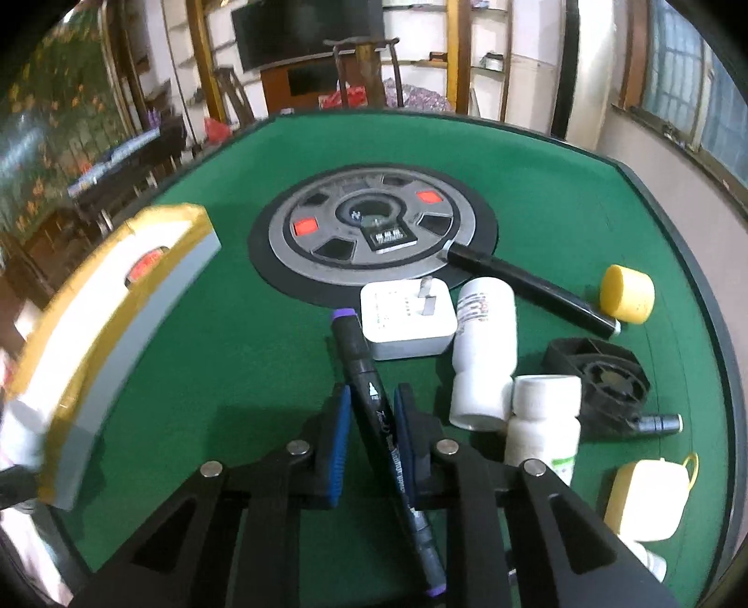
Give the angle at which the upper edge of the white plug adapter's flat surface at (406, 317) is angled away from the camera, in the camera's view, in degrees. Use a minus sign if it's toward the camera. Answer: 32
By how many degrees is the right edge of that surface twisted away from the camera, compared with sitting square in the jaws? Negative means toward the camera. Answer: -5
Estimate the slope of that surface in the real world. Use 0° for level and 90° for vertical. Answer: 5°.
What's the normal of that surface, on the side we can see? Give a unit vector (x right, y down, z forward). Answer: [-0.08, -0.57, -0.82]
